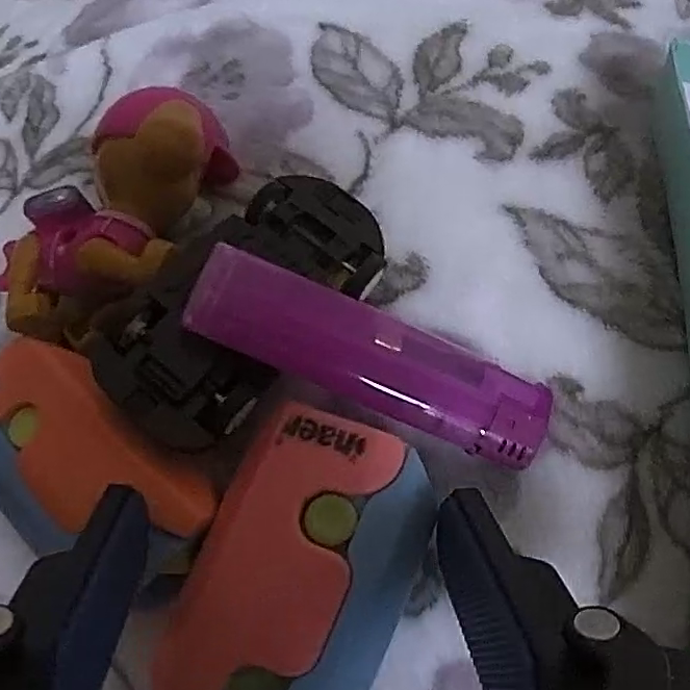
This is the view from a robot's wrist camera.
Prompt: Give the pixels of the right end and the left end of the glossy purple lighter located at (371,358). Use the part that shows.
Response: (544,438) and (196,280)

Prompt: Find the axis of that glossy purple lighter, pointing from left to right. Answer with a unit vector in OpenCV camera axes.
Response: x=0.90, y=0.41, z=0.12

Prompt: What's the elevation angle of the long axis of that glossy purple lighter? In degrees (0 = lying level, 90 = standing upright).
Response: 23 degrees

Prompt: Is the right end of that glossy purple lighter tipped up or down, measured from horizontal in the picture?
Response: down

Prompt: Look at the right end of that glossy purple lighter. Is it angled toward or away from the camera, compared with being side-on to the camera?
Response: away from the camera

